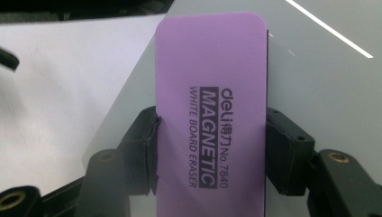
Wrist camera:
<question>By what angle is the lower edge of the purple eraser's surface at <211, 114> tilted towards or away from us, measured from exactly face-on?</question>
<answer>Away from us by 3 degrees.</answer>
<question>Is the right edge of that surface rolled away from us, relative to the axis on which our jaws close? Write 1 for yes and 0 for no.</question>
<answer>0</answer>
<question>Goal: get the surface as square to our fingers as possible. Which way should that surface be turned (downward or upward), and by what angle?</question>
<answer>Turn it downward by 17 degrees.</answer>
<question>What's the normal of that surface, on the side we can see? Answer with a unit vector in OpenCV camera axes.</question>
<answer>(-0.16, 0.02, -0.99)</answer>
